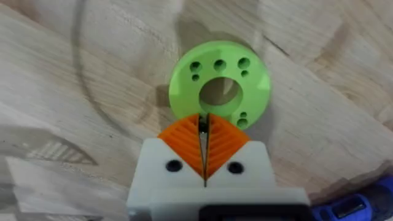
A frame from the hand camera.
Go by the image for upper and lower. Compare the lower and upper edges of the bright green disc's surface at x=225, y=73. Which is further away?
Lower.
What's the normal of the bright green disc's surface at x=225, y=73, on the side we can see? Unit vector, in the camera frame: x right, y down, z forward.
[0.03, 0.51, -0.86]
